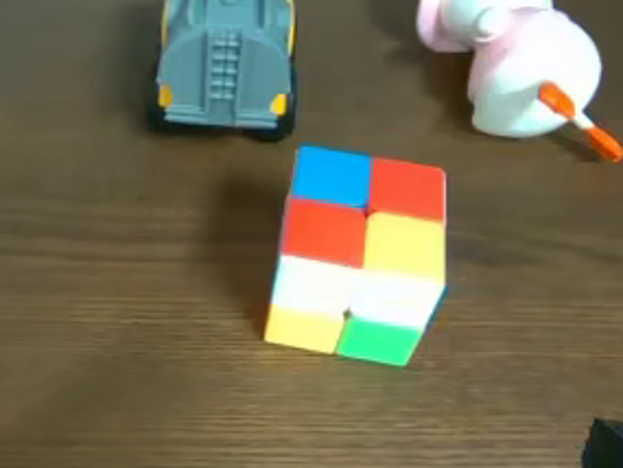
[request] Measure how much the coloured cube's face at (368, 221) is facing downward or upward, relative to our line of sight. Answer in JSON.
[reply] {"direction": "up", "degrees": 38}
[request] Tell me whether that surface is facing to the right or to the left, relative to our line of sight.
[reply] right
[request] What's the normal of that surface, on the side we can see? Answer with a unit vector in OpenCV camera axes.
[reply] x=0.14, y=-0.59, z=-0.80
